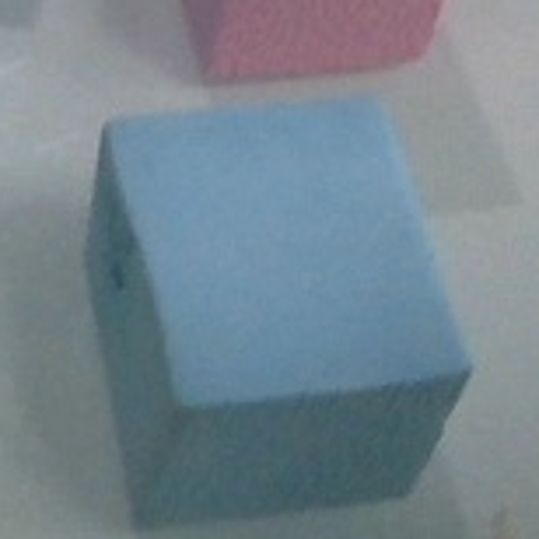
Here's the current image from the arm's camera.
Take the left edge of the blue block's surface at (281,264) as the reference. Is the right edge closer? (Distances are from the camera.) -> Nope.
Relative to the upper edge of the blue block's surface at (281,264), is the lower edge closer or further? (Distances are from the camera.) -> Closer.
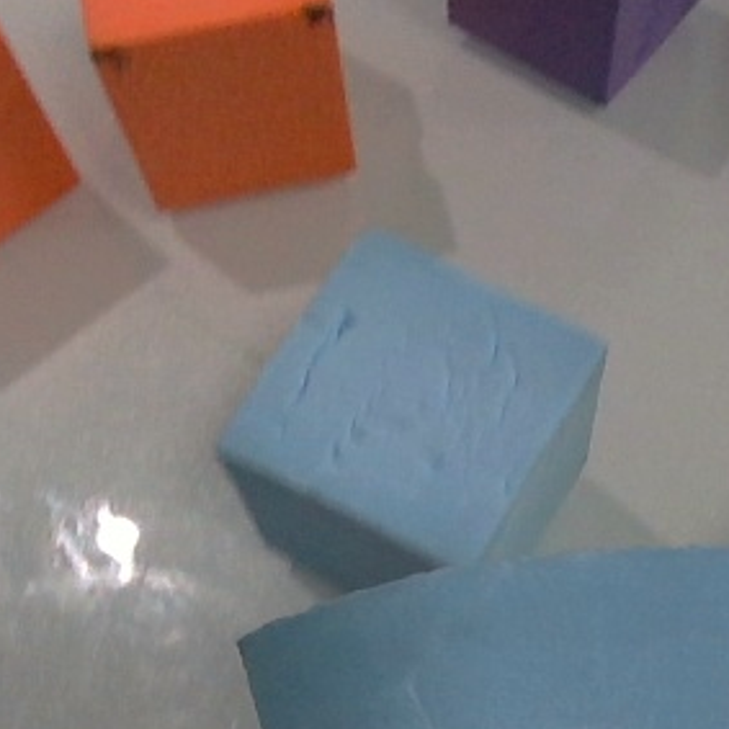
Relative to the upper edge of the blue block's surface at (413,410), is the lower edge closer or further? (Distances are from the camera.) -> Closer.
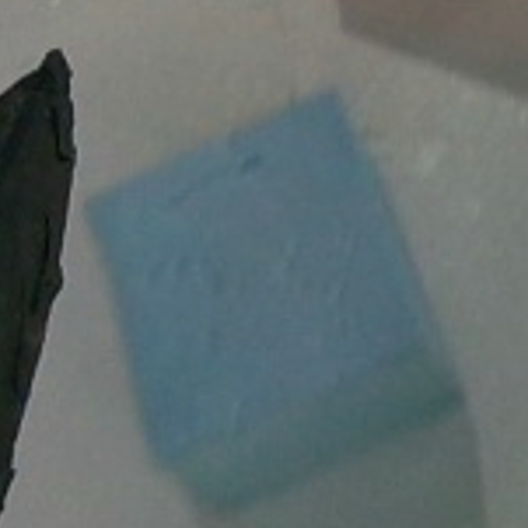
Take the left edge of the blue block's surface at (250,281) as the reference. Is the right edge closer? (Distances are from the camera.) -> Yep.
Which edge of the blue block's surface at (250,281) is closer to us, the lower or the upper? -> The lower edge.
